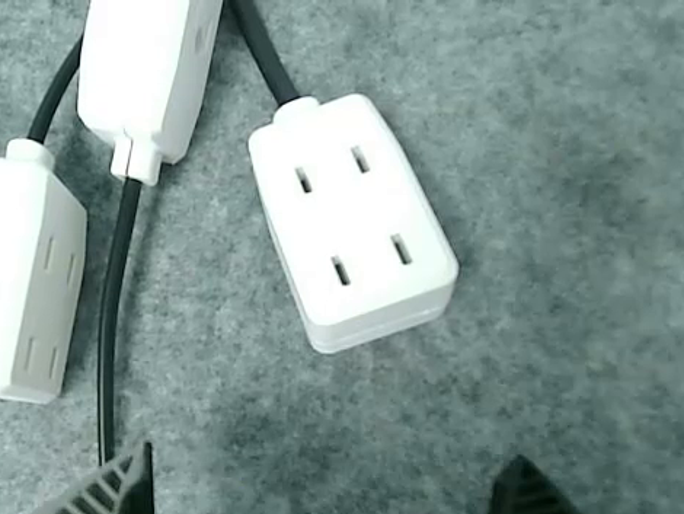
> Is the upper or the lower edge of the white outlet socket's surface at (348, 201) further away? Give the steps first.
Normal (right, down, forward): [-0.01, -0.44, -0.90]
Result: upper
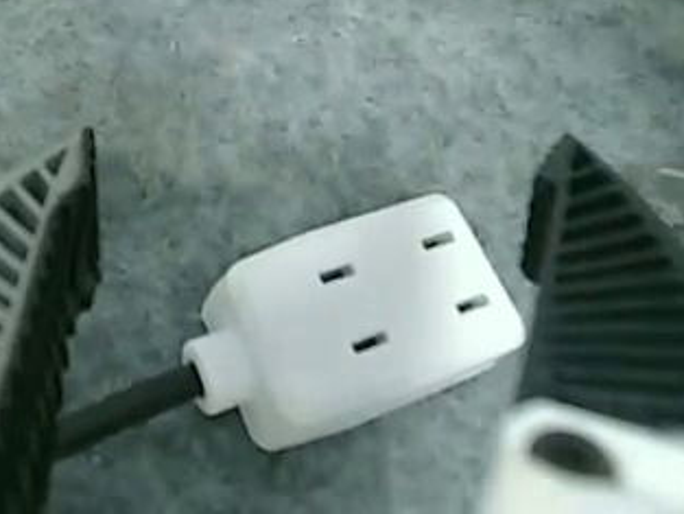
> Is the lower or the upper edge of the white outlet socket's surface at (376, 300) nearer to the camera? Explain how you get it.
Normal (right, down, forward): [0.36, -0.37, -0.86]
Result: lower
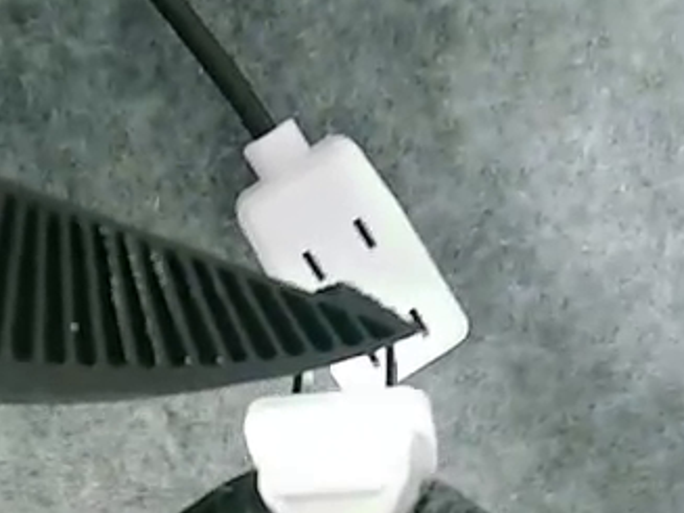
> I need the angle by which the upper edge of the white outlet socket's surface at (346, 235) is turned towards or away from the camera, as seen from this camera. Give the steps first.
Normal (right, down, forward): [0.09, 0.13, -0.99]
Result: 6 degrees towards
